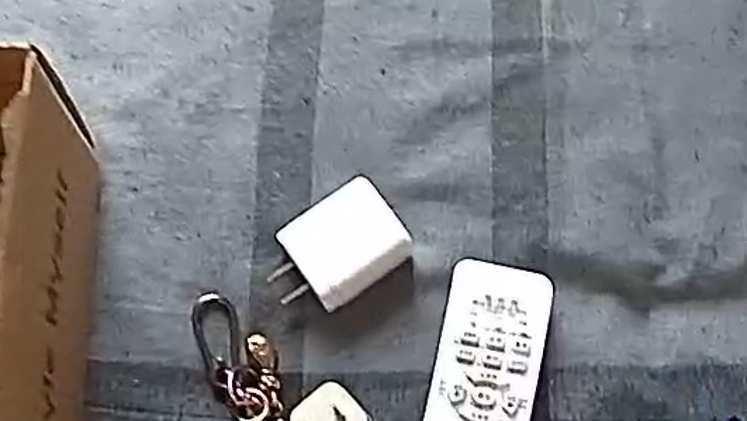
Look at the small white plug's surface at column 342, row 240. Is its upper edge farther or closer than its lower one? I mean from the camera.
farther
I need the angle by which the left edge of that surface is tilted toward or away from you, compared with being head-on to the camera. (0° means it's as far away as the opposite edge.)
away by 4 deg
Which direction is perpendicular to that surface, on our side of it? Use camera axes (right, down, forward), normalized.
[-0.04, -0.34, -0.94]
